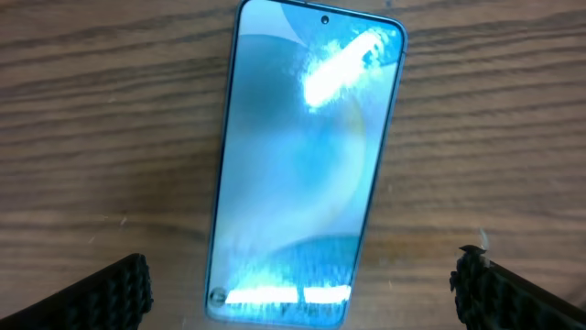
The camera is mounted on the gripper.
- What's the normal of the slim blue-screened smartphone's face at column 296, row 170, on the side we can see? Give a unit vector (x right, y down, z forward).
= (0.06, 0.22, -0.97)
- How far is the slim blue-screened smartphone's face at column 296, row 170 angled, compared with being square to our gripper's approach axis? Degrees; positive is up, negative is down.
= 13
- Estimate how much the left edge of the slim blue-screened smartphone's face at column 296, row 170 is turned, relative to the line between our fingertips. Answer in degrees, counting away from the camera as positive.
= -4
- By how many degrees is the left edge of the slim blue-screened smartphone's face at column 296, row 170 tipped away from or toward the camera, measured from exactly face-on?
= 4° toward the camera
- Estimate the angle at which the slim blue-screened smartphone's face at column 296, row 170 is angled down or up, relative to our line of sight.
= 14° down
